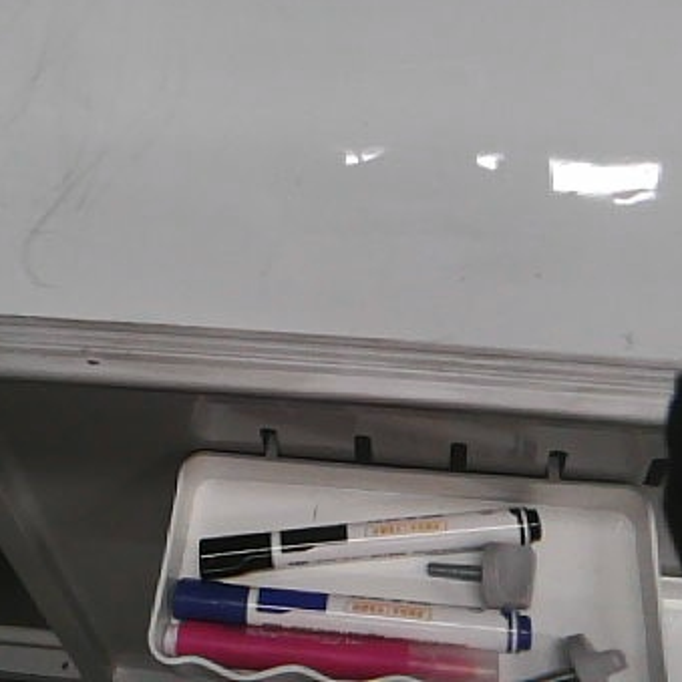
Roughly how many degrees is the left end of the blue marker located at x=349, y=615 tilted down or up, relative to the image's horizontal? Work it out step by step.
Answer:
Ends: left x=173, y=598; right x=530, y=633
Result: Up by 6°
